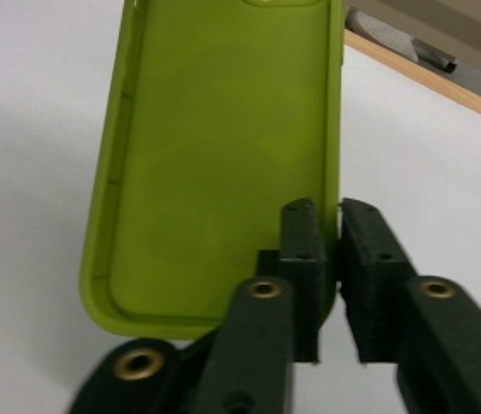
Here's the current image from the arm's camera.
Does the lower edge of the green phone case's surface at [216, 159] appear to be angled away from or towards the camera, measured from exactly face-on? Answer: Towards.
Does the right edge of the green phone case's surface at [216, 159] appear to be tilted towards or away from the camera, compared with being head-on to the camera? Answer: Towards.
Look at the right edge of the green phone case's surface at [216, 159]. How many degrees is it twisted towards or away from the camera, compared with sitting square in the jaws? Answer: 4 degrees towards.
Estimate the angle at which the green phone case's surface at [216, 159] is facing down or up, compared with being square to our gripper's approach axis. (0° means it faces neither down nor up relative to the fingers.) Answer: 27 degrees up.
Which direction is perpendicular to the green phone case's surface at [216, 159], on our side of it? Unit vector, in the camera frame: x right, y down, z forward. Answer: x=-0.20, y=-0.15, z=-0.97
